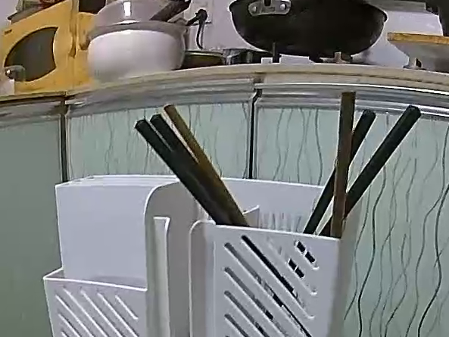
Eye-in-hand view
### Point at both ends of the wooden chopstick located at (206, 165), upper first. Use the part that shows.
(166, 104) and (245, 227)

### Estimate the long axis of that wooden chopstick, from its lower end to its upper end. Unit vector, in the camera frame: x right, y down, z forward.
x=-0.51, y=-0.85, z=-0.12

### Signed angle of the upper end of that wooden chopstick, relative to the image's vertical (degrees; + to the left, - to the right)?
32

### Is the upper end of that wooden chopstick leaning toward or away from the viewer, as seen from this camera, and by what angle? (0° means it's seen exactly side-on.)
5 deg toward

